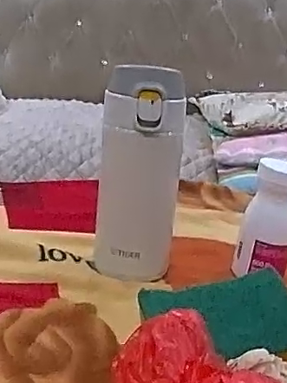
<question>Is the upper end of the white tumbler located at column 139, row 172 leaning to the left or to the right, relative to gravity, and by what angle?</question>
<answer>3° left</answer>
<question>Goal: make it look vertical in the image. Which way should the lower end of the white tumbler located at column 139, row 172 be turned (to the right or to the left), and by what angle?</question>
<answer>turn it 4° right</answer>
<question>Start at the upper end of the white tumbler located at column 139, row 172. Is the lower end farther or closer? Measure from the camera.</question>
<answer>farther</answer>
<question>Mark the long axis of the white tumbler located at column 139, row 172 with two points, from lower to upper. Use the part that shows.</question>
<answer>column 130, row 280 and column 145, row 66</answer>
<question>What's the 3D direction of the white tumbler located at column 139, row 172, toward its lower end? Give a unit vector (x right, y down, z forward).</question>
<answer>[-0.08, 0.93, 0.36]</answer>
